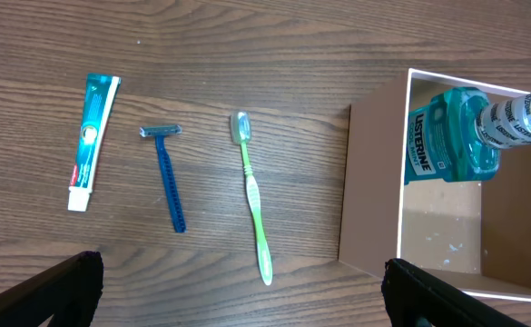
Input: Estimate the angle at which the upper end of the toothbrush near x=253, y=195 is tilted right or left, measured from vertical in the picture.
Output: 11 degrees left
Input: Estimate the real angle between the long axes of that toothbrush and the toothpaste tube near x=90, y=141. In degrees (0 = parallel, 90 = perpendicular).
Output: 18 degrees
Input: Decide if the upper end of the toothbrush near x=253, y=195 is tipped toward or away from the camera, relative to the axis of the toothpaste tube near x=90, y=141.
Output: toward
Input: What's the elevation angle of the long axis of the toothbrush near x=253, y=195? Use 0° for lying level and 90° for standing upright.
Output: 1 degree
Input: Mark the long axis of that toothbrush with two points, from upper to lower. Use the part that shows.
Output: x=236, y=112 and x=269, y=284
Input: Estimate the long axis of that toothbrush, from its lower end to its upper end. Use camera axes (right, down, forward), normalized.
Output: [-0.19, -0.98, 0.06]
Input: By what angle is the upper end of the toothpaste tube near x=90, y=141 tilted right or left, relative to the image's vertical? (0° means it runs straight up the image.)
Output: 12 degrees right
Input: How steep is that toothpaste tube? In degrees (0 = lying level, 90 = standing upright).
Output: 5 degrees
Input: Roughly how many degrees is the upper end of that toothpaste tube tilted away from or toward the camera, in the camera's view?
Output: 13 degrees away
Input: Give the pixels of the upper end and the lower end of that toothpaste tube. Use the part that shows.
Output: x=105, y=73 and x=75, y=210
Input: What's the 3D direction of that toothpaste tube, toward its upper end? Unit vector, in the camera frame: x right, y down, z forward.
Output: [0.07, -0.97, 0.23]
